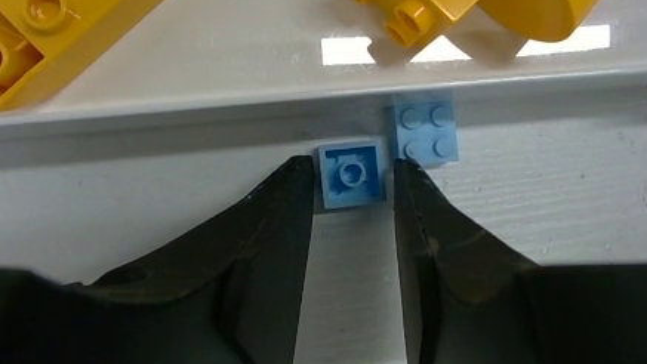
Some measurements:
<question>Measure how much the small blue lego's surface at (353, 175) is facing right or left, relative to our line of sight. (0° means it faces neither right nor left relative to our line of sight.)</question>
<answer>Right by 7 deg.</answer>
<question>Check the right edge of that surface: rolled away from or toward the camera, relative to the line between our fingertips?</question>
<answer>Away from the camera.</answer>
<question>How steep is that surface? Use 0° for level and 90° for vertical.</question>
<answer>0 deg.</answer>
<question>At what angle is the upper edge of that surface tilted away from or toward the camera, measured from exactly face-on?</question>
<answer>Toward the camera by 4 deg.</answer>
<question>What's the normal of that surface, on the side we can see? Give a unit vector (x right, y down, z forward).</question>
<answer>[0.06, 0.09, -0.99]</answer>
